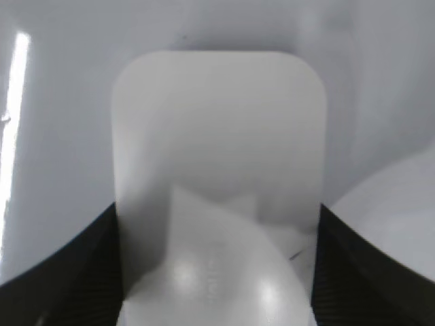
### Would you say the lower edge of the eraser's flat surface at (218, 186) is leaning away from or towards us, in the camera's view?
away from us

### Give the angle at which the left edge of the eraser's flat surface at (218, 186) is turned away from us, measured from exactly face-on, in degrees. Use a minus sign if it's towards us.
0

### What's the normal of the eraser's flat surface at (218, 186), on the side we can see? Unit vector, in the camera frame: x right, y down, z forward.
x=0.00, y=0.21, z=-0.98

